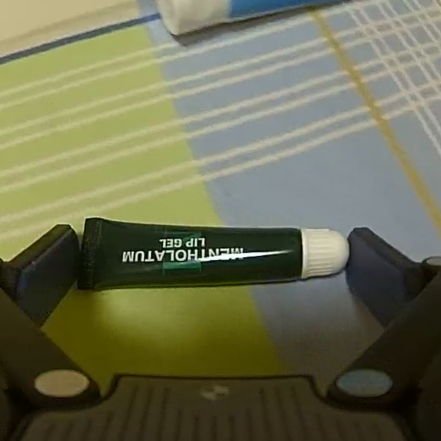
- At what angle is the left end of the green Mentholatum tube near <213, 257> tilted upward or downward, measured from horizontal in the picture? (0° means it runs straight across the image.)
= 1 deg down.
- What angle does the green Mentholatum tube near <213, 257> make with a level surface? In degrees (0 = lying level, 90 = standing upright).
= 3 deg.
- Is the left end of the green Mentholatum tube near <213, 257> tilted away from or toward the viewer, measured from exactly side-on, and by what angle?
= 2 deg away.
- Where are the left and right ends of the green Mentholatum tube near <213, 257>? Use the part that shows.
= <78, 255> and <348, 251>
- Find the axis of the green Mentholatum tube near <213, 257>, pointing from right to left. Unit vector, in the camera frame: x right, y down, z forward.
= (-1.00, 0.02, 0.02)
